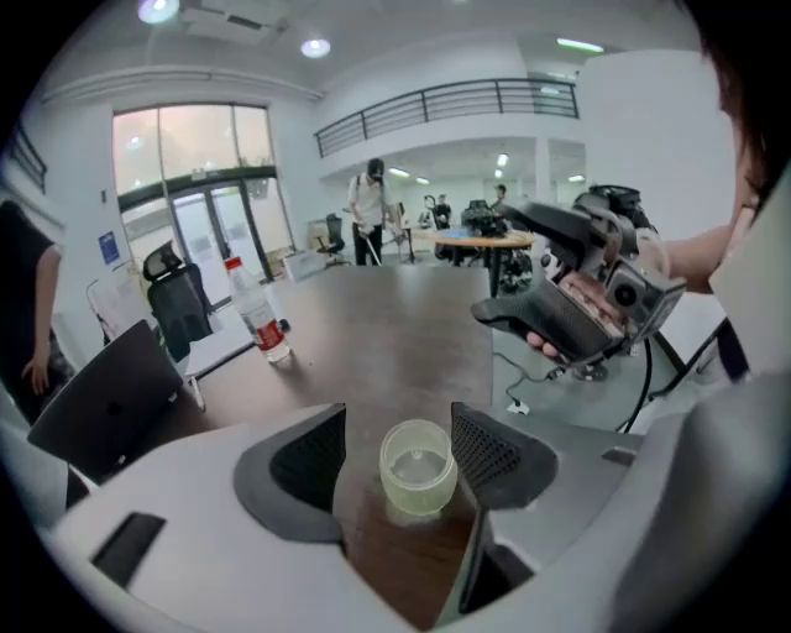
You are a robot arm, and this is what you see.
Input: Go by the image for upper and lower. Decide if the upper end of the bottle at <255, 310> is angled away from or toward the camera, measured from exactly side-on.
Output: toward the camera
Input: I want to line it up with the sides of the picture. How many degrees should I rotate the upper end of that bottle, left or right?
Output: turn it 27 degrees right
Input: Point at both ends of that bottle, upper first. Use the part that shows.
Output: <231, 257> and <282, 359>
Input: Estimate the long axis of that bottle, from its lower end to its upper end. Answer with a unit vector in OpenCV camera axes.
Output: (-0.20, -0.86, -0.47)
